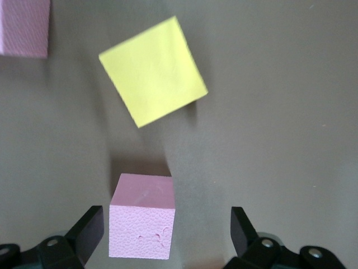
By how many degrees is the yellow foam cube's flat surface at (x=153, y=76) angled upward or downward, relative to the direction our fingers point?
14 degrees down
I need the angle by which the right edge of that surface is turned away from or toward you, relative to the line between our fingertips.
4 degrees away
